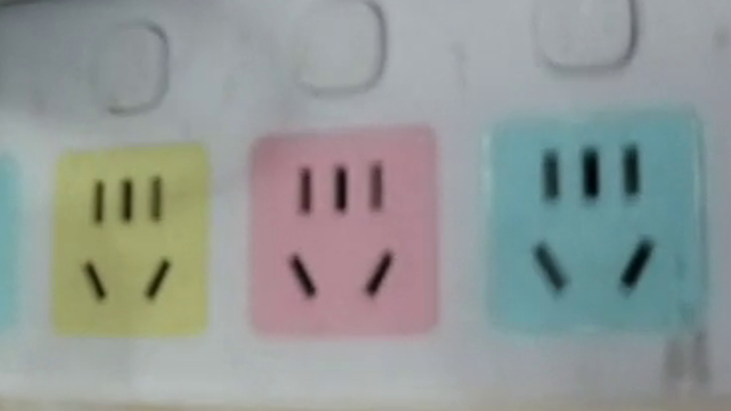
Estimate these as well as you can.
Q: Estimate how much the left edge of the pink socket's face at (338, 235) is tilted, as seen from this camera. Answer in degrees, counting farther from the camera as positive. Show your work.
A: Normal (right, down, forward): (-0.43, -0.09, -0.90)
Result: 27
